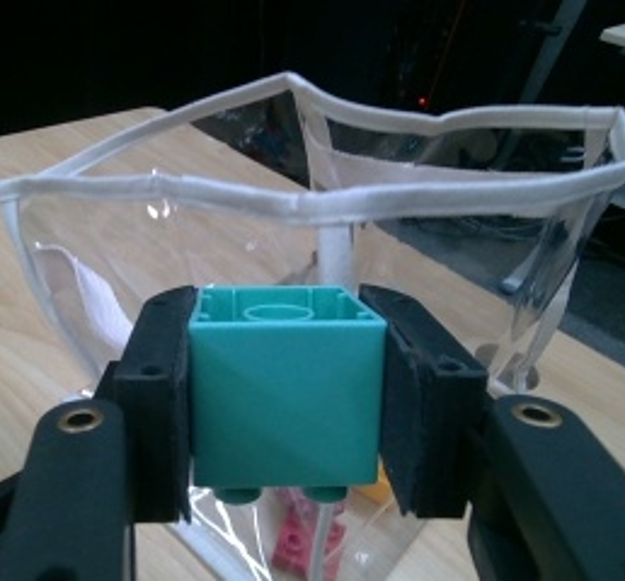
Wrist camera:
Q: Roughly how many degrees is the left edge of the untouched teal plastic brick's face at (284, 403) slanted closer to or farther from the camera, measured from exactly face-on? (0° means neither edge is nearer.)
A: Closer by 5 degrees.
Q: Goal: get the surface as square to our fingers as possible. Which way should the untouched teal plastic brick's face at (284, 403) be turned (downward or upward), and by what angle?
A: Turn it down by 8 degrees.
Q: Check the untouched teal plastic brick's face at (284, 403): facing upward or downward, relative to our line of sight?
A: Down.
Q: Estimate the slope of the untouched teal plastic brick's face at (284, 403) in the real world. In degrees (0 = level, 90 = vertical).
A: 61 degrees.
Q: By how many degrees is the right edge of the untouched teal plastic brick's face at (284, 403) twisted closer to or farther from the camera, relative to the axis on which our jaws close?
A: Closer by 1 degree.
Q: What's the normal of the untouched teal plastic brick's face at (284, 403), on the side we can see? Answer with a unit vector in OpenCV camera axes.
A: (0.14, 0.18, -0.97)
